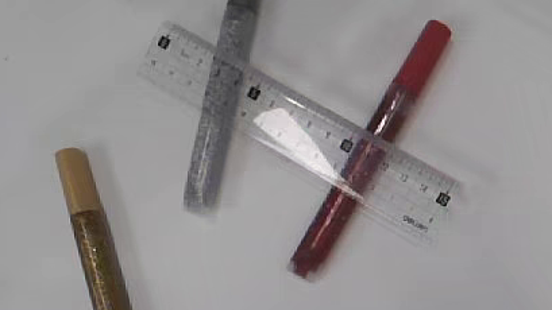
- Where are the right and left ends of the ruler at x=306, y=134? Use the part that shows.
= x=446, y=219 and x=153, y=40
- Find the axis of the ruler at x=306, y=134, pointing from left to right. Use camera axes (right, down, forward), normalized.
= [0.82, 0.49, -0.30]
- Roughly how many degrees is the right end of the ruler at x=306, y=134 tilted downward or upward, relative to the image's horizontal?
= Downward by 31 degrees
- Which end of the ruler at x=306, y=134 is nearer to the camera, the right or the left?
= The right end
